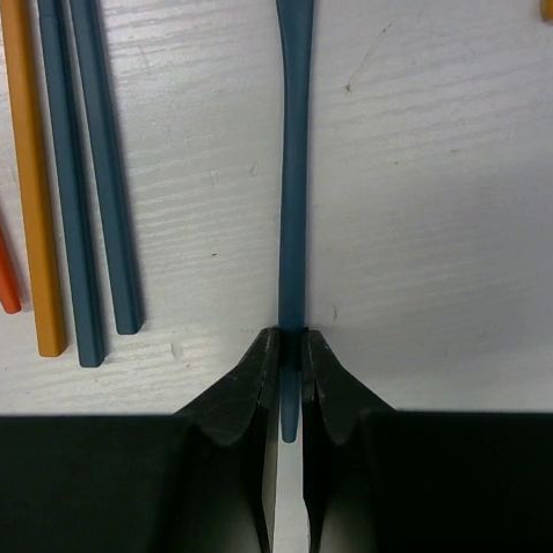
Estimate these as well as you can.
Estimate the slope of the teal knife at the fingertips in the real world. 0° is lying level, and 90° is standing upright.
1 degree

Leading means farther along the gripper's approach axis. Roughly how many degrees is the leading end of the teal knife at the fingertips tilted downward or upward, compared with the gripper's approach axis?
57 degrees up

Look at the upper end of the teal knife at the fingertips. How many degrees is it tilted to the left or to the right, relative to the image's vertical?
1 degree right

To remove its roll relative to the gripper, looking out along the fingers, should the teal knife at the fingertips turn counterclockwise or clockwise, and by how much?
Turn it 2 degrees CCW

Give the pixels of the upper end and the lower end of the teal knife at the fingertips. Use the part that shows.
<298, 0> and <292, 329>

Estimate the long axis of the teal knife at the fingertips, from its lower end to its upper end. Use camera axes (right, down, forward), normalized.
(0.01, -0.96, -0.27)

